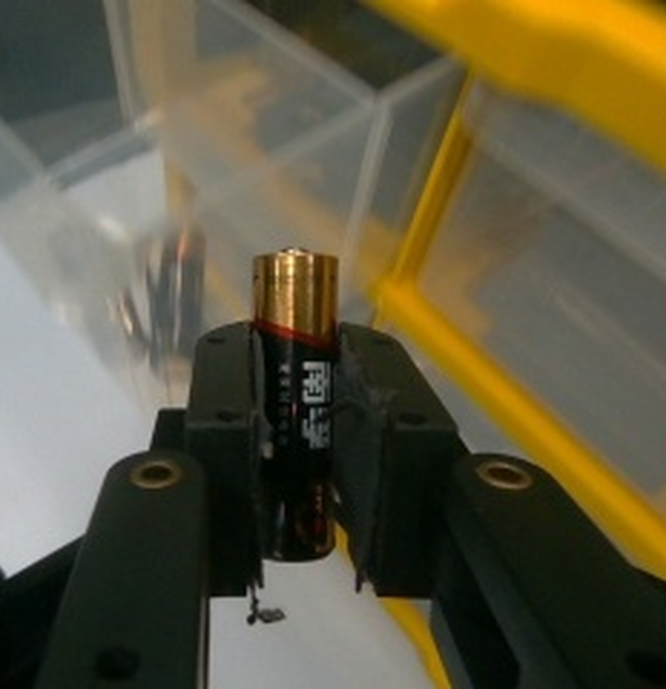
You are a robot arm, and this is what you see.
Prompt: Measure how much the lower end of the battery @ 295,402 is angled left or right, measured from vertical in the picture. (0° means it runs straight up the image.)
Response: 1 deg right.

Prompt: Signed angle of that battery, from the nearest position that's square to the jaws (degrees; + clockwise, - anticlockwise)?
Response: -1

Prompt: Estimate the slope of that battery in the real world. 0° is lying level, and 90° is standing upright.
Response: 34 deg.

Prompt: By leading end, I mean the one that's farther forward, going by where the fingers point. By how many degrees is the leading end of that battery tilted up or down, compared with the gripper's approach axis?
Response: 74 deg up.

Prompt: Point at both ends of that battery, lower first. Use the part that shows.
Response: 296,561 and 293,251

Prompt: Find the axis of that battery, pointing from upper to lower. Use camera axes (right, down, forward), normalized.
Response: (0.01, 1.00, 0.03)

